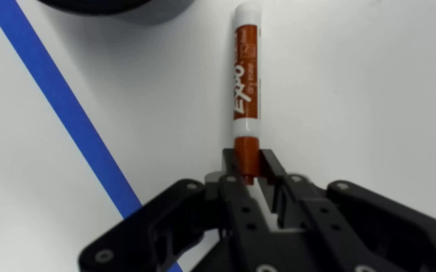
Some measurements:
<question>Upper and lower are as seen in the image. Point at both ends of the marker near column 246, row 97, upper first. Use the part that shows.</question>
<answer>column 246, row 2 and column 247, row 184</answer>
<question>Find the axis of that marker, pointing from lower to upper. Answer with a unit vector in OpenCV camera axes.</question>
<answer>[0.01, -0.98, 0.17]</answer>
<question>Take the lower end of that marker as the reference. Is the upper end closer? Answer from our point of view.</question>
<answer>no</answer>
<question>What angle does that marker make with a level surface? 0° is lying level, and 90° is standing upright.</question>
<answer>25°</answer>
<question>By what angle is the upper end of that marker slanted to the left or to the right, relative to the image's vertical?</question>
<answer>0°</answer>
